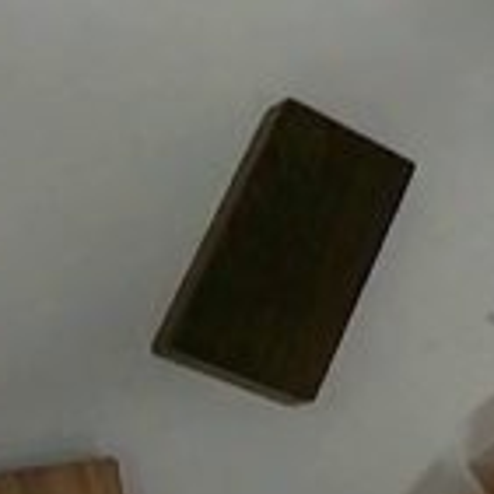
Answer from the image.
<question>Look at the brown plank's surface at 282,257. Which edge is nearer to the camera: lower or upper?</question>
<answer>the lower edge</answer>
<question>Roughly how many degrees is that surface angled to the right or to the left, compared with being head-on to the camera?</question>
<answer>to the right by 17 degrees</answer>
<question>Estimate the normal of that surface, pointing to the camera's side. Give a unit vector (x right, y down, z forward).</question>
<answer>[0.27, -0.15, -0.95]</answer>
